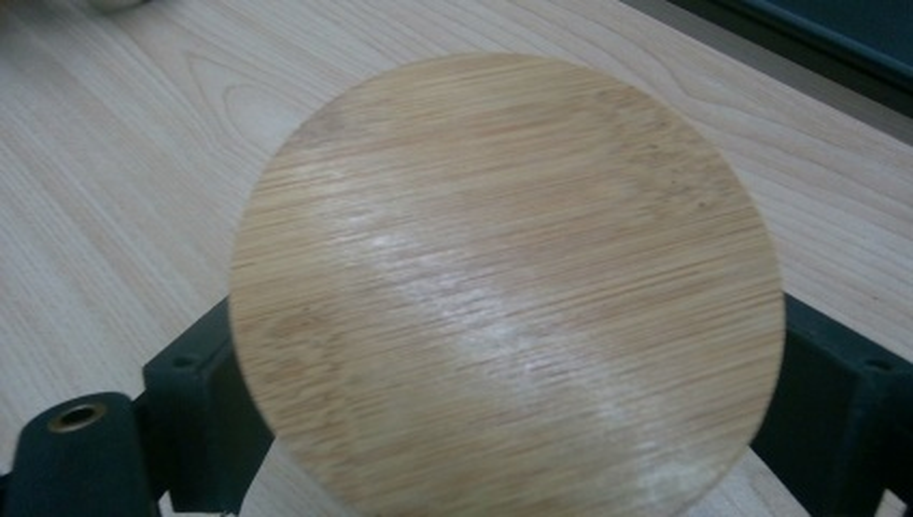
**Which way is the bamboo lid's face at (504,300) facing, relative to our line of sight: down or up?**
up

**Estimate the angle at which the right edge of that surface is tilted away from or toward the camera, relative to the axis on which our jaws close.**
0°

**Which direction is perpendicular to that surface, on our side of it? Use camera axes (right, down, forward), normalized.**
[0.00, -0.43, -0.90]

